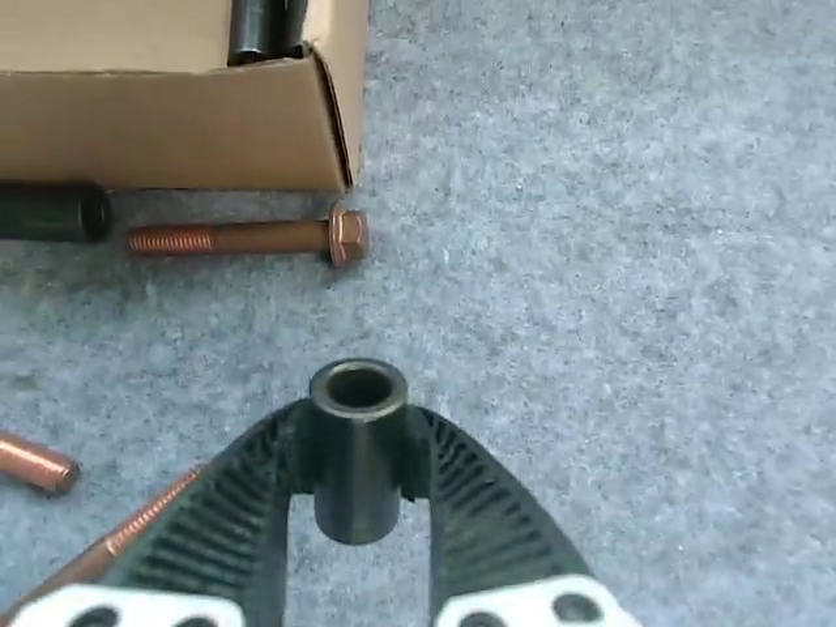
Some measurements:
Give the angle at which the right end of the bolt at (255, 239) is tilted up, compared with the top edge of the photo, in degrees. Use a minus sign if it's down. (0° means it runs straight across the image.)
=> 2
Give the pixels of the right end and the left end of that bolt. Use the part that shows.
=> (368, 235) and (129, 243)
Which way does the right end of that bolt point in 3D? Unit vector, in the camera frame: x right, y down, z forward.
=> x=1.00, y=-0.03, z=-0.06
